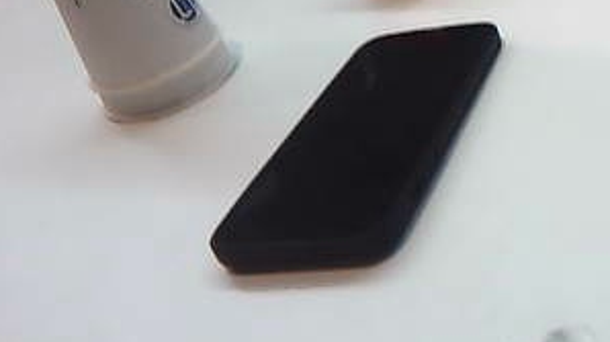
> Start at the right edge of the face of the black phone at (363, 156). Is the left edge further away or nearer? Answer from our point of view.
Further away
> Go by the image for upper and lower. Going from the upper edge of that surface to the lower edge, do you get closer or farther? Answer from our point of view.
Closer
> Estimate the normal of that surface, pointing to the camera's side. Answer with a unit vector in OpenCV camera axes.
x=-0.39, y=-0.77, z=-0.51
